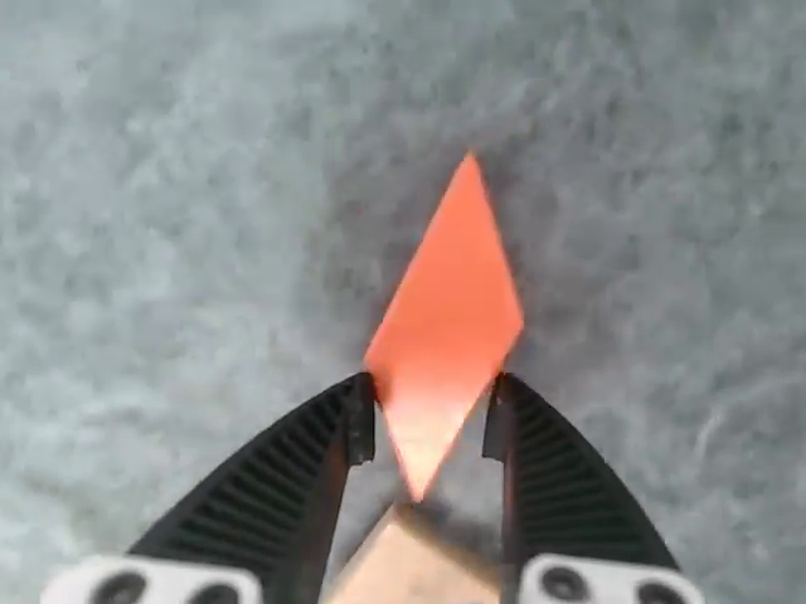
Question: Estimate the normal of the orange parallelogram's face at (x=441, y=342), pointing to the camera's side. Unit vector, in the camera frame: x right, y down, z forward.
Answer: (-0.24, 0.18, -0.95)

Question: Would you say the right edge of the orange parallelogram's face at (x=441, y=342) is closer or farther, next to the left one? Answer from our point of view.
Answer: Closer

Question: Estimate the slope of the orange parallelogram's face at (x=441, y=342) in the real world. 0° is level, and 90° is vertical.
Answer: 9°

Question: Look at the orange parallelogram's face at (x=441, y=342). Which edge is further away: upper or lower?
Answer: Lower

